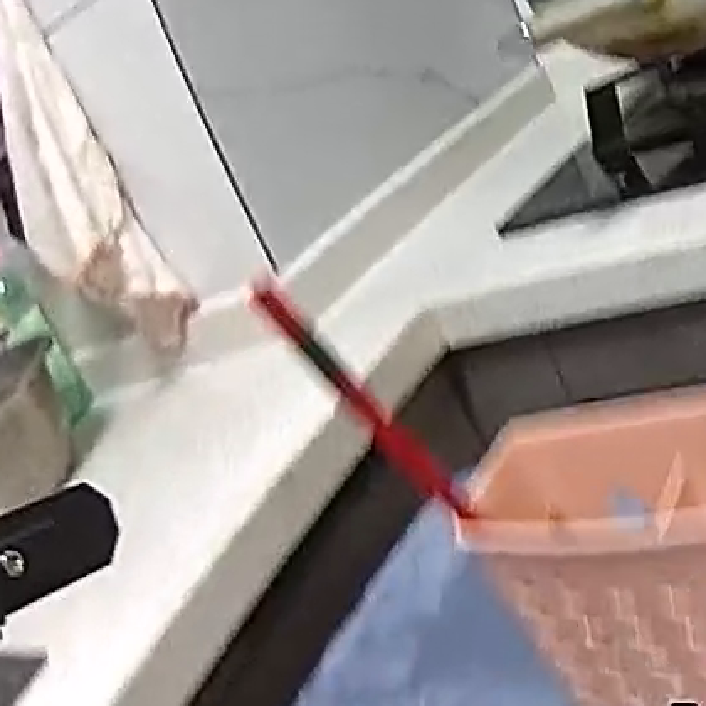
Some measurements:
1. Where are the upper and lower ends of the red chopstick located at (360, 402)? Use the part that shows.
(257, 282) and (468, 519)
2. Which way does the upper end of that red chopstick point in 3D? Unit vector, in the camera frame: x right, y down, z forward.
[-0.66, -0.73, -0.17]
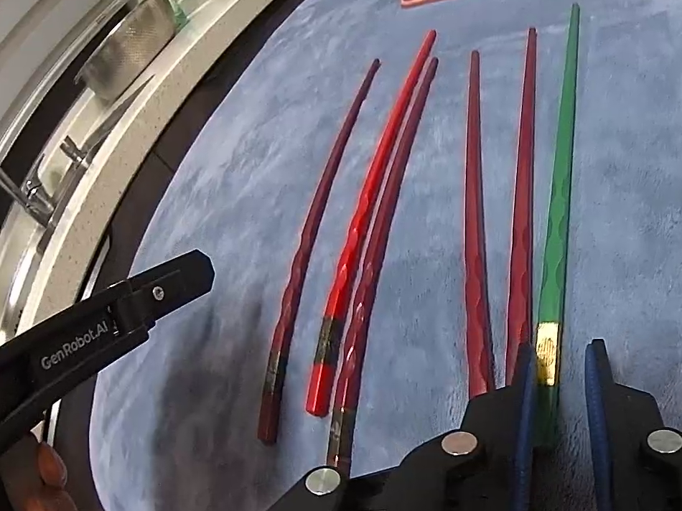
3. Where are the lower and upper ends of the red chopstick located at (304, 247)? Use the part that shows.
(265, 443) and (377, 59)
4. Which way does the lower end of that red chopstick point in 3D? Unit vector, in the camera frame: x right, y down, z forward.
[-0.23, 0.86, -0.45]
